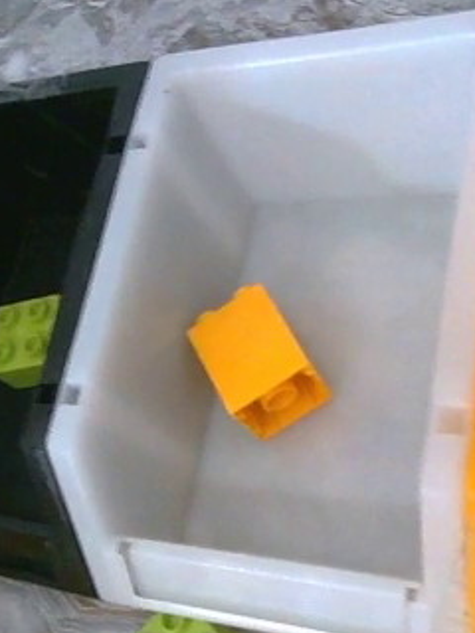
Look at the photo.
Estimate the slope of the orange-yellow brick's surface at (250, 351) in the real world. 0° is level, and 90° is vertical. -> 2 deg.
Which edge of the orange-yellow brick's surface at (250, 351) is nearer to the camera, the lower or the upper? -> Lower.
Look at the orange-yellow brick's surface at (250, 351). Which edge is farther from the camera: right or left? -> Left.
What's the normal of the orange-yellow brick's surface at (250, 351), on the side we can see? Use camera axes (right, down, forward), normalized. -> (-0.37, -0.43, -0.82)
